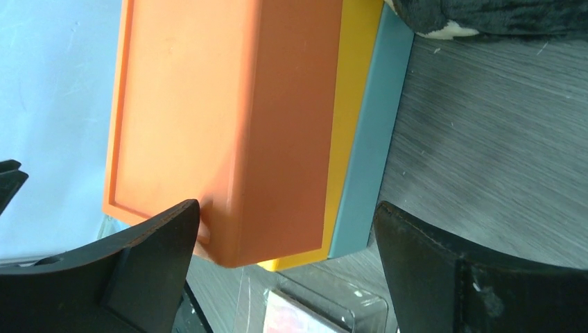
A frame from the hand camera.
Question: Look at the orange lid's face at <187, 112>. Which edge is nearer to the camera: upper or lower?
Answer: The lower edge.

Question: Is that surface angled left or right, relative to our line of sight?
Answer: Left.

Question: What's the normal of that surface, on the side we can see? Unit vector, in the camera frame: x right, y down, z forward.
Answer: x=-0.60, y=-0.07, z=-0.80

